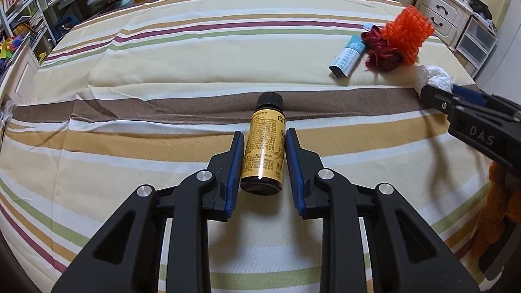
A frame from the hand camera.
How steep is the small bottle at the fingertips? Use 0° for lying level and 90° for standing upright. 6°.
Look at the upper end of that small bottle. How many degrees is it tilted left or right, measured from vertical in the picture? Right by 8°.
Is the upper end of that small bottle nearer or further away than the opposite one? Further away.
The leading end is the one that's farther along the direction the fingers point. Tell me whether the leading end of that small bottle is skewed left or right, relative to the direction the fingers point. Right.
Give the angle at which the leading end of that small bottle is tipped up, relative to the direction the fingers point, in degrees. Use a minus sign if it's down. 28
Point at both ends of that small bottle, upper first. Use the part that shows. (273, 92) and (259, 195)
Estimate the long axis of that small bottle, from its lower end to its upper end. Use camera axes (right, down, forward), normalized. (0.13, -0.86, 0.50)
